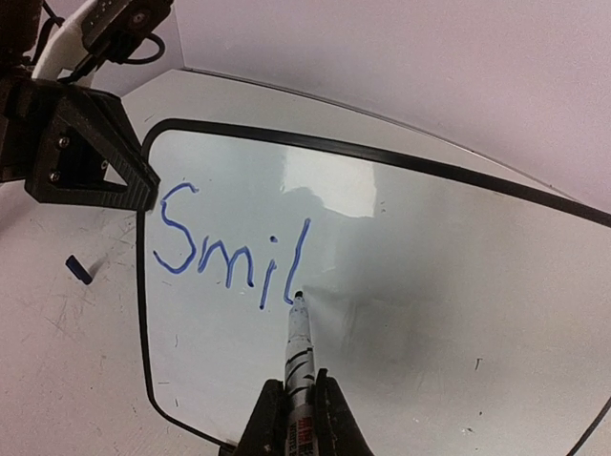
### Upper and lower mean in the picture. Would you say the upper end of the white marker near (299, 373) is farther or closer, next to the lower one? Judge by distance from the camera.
Farther

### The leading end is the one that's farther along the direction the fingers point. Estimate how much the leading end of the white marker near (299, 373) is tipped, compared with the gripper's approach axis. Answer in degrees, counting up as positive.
-14

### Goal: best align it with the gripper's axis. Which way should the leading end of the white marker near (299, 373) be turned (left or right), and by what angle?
0 degrees

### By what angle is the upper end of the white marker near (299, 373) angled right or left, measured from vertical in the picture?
Left by 1 degree

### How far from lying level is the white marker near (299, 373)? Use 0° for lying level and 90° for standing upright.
37 degrees

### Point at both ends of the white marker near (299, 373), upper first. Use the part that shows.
(299, 291) and (300, 455)

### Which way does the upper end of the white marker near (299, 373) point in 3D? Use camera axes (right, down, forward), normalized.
[-0.02, -0.21, 0.98]

